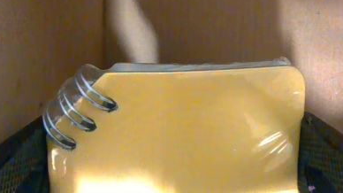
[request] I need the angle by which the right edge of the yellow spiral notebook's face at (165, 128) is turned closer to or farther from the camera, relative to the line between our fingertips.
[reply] 3 deg farther from the camera
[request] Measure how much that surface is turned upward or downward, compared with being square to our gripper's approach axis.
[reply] 25 deg upward
